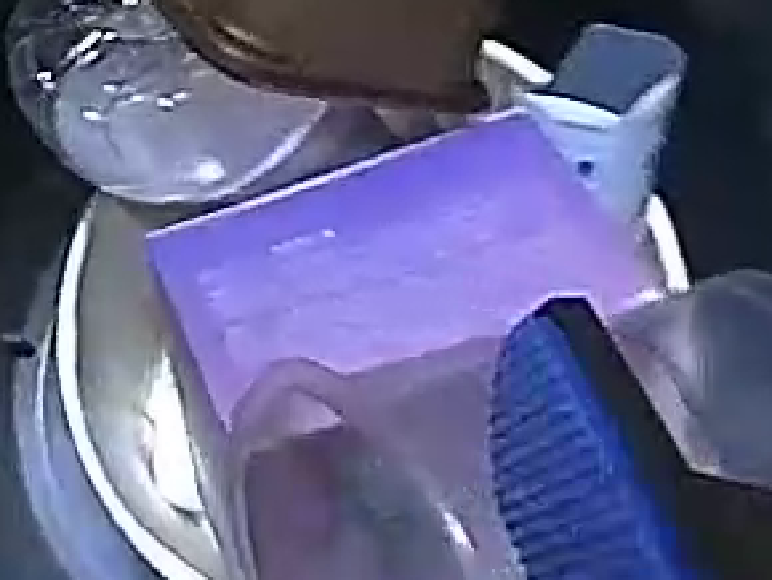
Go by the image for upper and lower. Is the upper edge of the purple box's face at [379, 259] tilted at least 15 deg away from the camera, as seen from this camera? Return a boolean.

True

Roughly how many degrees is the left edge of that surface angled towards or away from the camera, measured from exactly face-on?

1 deg towards

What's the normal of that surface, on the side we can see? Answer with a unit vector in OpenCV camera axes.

[0.01, -0.60, -0.80]

